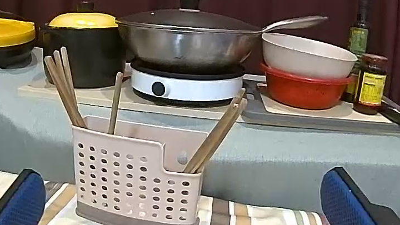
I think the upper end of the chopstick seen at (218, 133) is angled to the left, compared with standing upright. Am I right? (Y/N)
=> N
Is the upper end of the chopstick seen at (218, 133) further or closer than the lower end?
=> Closer
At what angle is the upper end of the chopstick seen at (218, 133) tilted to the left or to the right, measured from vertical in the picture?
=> To the right by 35°
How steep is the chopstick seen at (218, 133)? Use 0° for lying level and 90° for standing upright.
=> 58°
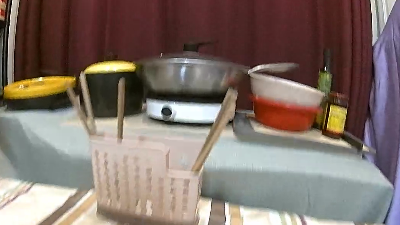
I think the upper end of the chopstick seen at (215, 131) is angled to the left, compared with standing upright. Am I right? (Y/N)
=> N
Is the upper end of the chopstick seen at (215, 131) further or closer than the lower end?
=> Closer
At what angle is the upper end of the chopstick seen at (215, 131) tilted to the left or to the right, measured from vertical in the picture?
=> To the right by 27°
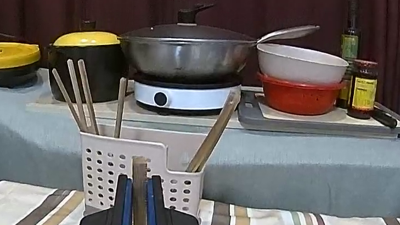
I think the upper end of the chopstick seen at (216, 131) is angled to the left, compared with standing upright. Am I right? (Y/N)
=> N
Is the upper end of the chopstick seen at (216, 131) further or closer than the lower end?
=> Closer
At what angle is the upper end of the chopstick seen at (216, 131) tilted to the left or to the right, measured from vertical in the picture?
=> To the right by 30°
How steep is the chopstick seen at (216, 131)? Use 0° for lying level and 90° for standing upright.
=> 59°
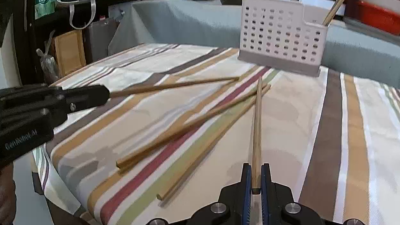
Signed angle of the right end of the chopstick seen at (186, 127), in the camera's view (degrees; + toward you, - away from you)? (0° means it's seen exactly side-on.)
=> -31
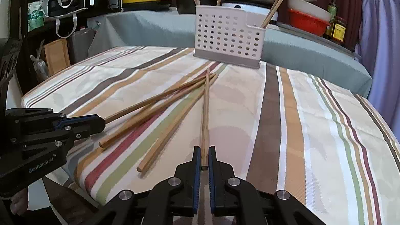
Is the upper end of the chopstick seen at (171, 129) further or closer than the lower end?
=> Further
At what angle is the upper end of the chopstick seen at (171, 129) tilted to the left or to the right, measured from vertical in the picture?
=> To the right by 38°
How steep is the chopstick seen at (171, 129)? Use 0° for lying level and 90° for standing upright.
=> 2°
